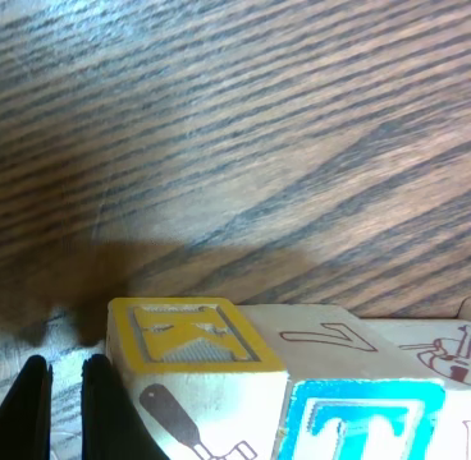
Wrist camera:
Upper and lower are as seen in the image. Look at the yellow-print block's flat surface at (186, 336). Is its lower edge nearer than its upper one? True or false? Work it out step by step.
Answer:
Normal (right, down, forward): x=0.17, y=-0.92, z=-0.36
Result: true
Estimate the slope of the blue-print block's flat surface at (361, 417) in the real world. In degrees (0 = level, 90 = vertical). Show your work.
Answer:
Normal (right, down, forward): x=0.39, y=0.27, z=-0.88
Up: x=0.38, y=0.30, z=-0.88
Result: 2 deg
